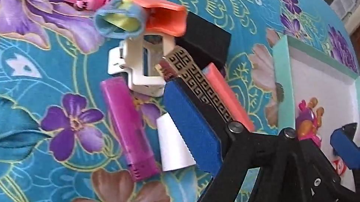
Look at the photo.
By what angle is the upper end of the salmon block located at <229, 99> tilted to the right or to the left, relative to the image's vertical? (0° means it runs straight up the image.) 36 deg left
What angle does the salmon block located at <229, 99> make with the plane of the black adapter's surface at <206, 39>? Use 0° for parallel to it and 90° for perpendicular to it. 0 deg
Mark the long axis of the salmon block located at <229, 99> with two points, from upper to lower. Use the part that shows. <205, 67> and <251, 132>
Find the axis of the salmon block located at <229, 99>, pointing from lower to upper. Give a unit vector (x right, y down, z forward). [-0.60, -0.80, -0.02]
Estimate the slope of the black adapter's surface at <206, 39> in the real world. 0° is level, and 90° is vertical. 4 deg
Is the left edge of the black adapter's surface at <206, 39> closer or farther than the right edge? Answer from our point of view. Closer
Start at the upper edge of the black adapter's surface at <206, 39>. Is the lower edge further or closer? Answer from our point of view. Closer
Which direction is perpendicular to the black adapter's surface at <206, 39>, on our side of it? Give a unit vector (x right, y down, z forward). [0.42, -0.30, -0.86]
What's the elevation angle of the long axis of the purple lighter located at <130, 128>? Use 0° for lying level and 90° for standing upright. 1 deg
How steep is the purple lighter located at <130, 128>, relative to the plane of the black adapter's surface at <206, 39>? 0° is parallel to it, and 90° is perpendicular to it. 1 deg
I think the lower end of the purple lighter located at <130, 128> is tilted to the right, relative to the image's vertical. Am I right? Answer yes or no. Yes
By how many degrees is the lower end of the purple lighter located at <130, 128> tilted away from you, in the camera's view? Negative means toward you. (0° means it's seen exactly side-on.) -4
